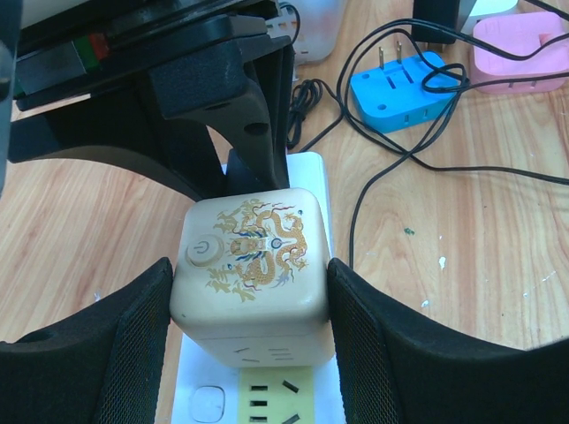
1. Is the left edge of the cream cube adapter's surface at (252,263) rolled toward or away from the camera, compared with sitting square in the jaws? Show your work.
Normal (right, down, forward): x=-0.18, y=-0.58, z=-0.80
Line between the fingertips: x=1.00, y=0.02, z=0.07
Result: away from the camera
